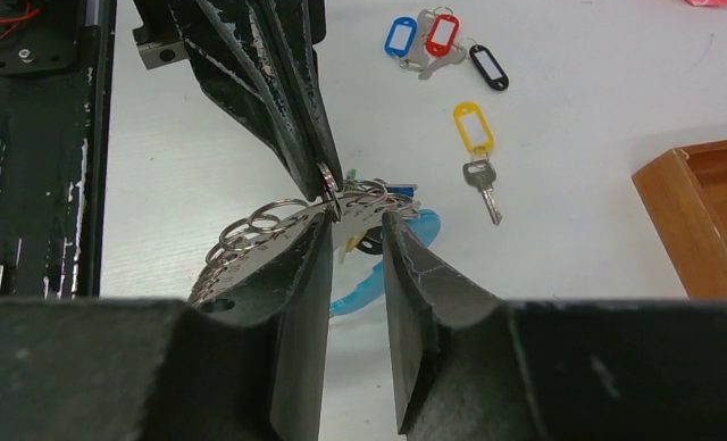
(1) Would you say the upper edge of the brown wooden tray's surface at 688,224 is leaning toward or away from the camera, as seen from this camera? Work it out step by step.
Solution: Normal (right, down, forward): [-0.98, 0.16, -0.09]
Result: Toward
